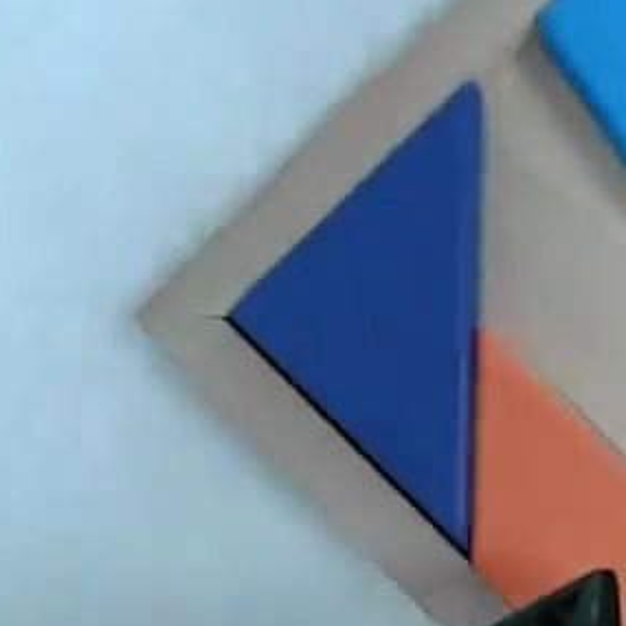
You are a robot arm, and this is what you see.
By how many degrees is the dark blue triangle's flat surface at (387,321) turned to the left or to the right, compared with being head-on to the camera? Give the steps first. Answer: Normal (right, down, forward): (-0.29, -0.11, -0.95)
Result: Left by 13 degrees.
